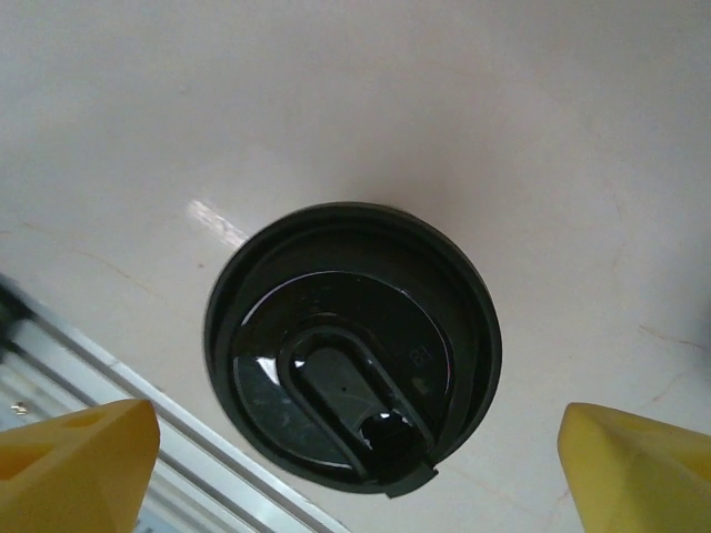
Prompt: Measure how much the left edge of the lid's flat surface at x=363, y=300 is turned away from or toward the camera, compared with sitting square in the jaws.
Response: 7° away from the camera

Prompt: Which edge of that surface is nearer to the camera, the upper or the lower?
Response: the upper edge

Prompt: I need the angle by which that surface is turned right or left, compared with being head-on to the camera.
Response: 6° left

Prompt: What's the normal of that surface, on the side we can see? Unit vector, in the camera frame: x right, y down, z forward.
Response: x=-0.13, y=0.18, z=-0.98

